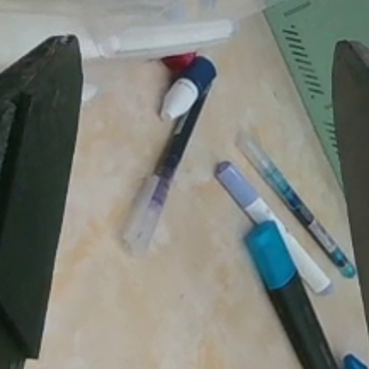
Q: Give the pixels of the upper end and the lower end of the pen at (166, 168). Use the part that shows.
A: (202, 89) and (127, 251)
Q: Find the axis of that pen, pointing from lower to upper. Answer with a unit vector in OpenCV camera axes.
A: (0.31, -0.71, 0.63)
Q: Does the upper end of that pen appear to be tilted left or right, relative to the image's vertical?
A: right
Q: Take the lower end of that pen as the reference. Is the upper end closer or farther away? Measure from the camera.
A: farther away
